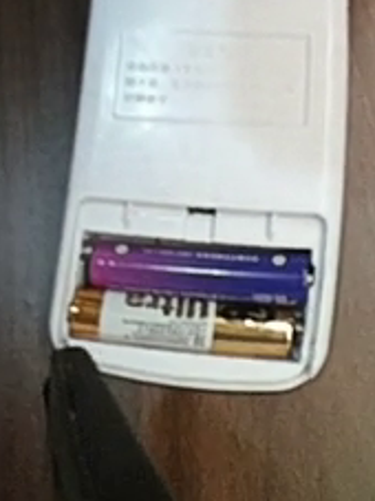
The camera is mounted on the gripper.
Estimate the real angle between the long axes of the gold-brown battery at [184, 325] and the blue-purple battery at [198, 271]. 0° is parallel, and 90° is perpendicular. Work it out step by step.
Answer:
Ends: left [68, 312]; right [300, 332]
Axis, right to left (right, down, forward): (-1.00, -0.09, 0.02)
Other ends: right [311, 278]; left [86, 260]
Other axis, left to right: (1.00, 0.10, -0.02)
Result: 0 degrees
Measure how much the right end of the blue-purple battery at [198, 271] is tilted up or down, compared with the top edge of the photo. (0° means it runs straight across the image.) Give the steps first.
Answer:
Ends: right [311, 278]; left [86, 260]
Result: Down by 5 degrees
